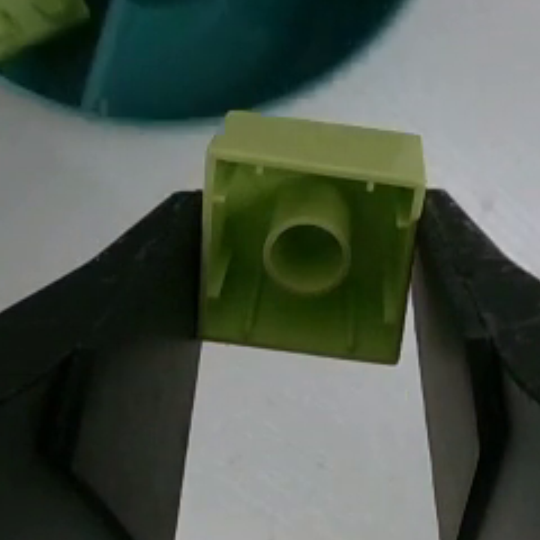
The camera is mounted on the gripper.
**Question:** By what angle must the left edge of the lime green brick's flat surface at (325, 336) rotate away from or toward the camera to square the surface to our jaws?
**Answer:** turn it 2 deg away from the camera

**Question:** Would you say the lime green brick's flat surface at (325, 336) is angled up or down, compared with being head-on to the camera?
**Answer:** down

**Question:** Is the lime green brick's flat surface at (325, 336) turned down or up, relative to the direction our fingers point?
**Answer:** up

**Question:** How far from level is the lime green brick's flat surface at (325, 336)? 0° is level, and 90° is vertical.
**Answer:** 21 deg

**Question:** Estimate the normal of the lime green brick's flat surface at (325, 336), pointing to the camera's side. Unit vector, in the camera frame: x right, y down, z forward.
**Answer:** (-0.05, 0.39, -0.92)

